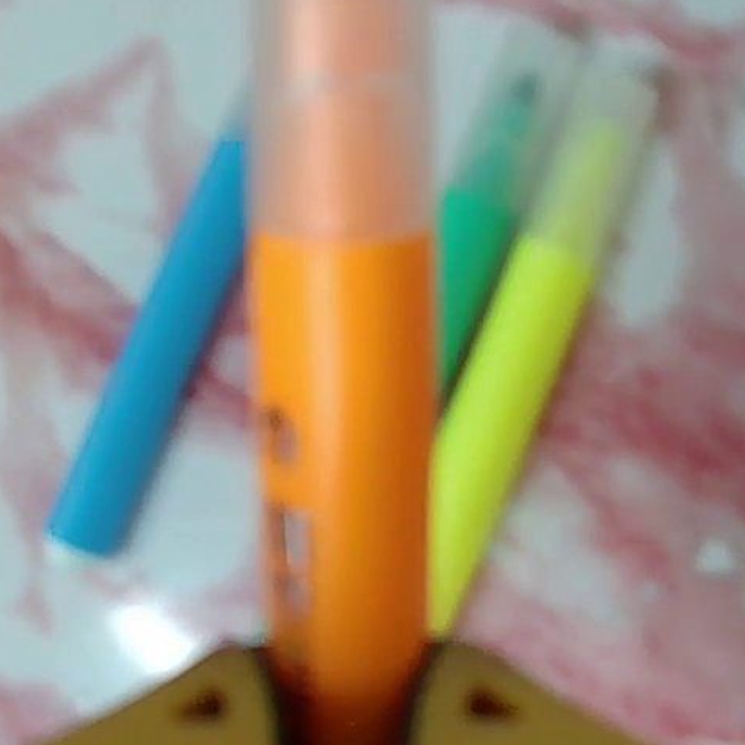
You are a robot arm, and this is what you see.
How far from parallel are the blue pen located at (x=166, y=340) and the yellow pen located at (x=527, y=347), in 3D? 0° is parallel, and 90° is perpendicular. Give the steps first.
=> Ends: upper (x=255, y=127); lower (x=82, y=552)
Axis, lower to upper (right, down, forward): x=0.37, y=-0.93, z=-0.01
Other ends: upper (x=630, y=66); lower (x=413, y=622)
Other axis, lower to upper: x=0.38, y=-0.92, z=0.06
Result: 4 deg
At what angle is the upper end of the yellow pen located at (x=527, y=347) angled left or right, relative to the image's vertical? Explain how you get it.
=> Ends: upper (x=630, y=66); lower (x=413, y=622)
Result: 21 deg right
